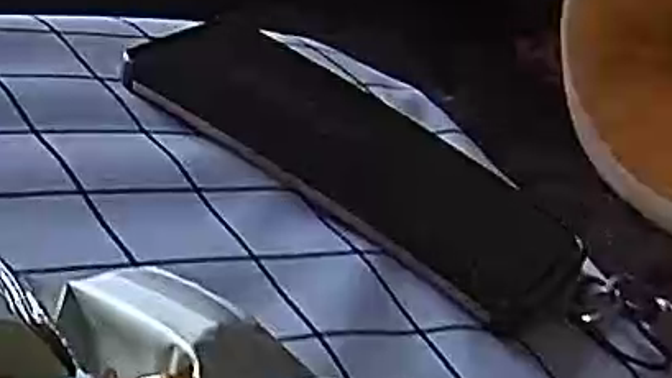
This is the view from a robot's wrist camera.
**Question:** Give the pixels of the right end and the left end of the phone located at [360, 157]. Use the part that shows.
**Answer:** [567, 306] and [139, 26]

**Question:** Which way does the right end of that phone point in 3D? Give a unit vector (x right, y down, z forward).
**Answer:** x=0.81, y=0.49, z=-0.34

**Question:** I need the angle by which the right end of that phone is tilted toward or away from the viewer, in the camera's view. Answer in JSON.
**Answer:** {"direction": "toward", "degrees": 20}

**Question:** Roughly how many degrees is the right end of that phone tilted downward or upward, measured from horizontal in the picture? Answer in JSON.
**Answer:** {"direction": "down", "degrees": 33}

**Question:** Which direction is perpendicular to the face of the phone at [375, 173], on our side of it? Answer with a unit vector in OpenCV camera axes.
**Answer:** x=0.28, y=-0.82, z=-0.51

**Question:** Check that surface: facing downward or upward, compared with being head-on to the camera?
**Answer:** Up.

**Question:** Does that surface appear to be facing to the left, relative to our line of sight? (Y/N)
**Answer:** N

